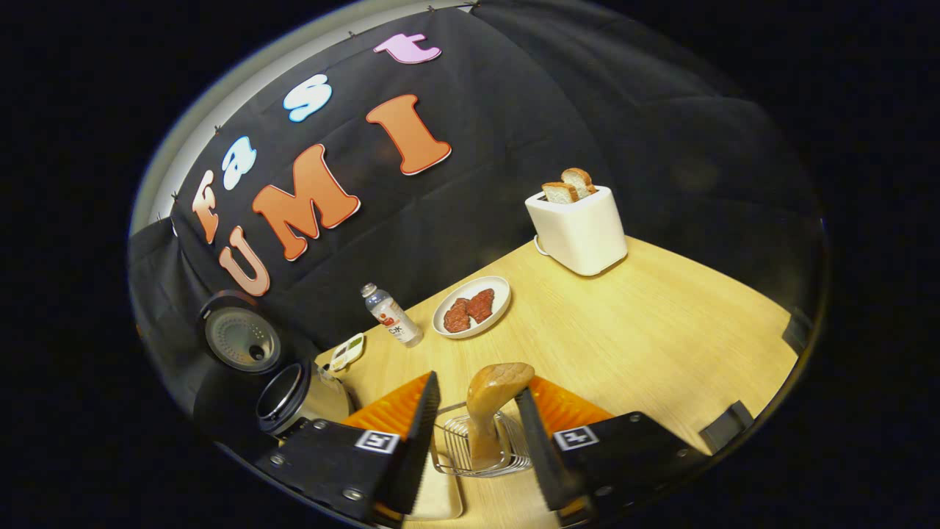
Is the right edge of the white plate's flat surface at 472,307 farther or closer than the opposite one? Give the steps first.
Normal (right, down, forward): [-0.50, -0.78, -0.37]
Result: closer
